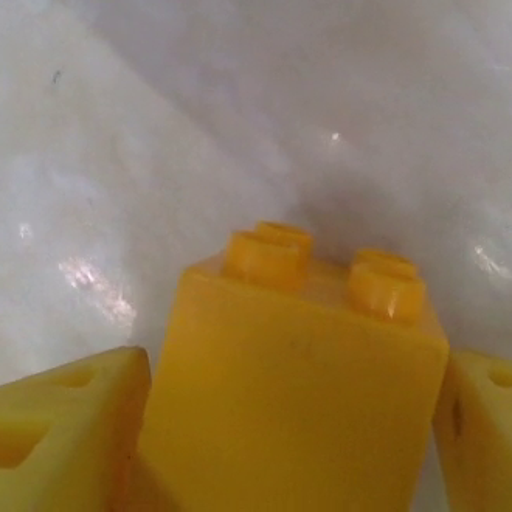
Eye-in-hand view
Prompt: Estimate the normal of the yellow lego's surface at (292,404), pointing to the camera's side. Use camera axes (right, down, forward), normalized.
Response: x=-0.15, y=0.13, z=-0.98

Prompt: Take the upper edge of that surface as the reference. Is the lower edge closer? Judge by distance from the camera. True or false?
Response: False

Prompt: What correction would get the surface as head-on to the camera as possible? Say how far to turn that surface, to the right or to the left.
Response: Turn it to the right by 5°

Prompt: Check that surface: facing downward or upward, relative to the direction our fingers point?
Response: Upward

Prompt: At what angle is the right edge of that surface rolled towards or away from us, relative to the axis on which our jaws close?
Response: Towards us by 6°

